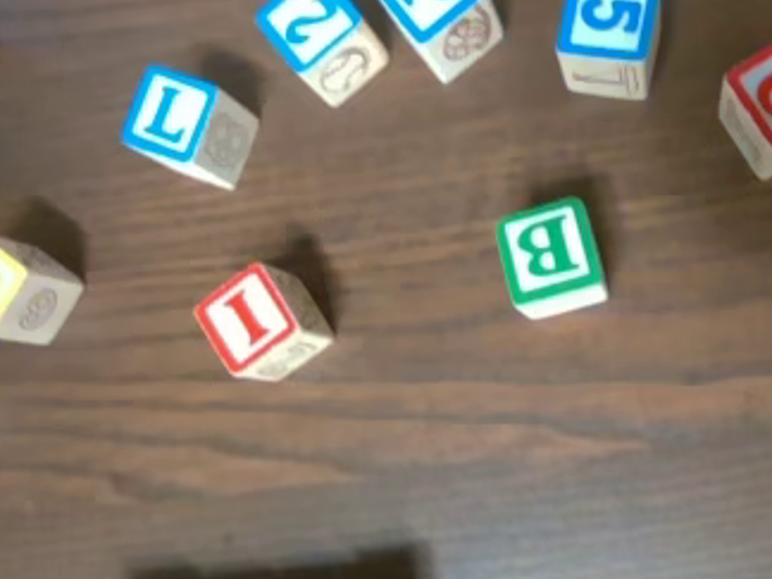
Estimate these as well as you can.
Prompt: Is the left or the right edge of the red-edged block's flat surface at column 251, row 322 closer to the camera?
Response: The right edge.

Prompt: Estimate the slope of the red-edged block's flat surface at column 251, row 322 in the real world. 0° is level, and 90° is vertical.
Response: 1°.

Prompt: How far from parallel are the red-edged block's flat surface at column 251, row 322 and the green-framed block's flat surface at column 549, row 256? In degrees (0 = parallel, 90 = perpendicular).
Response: 1°.

